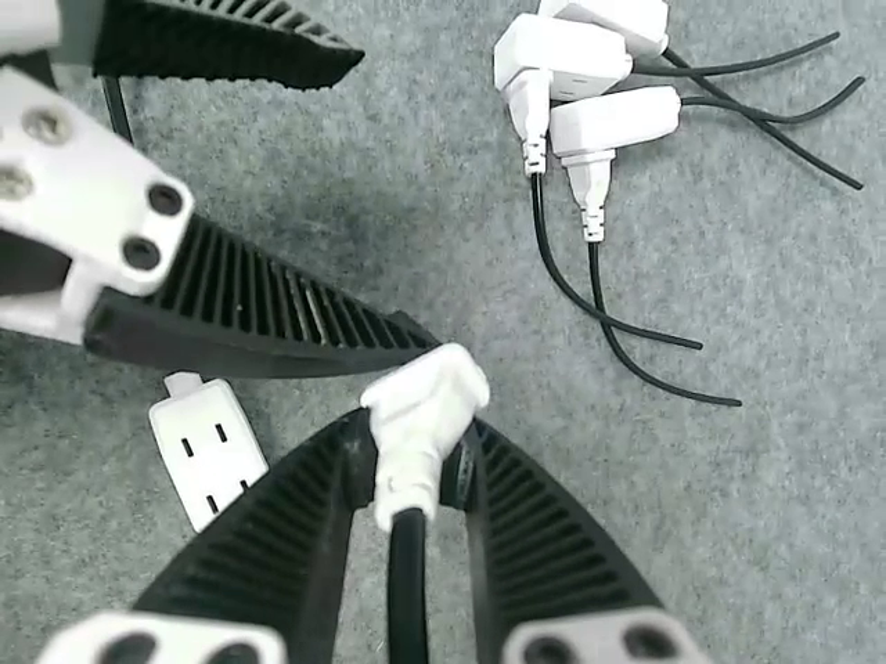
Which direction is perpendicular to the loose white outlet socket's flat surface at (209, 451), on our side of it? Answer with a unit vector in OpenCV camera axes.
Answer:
x=0.30, y=-0.03, z=-0.95
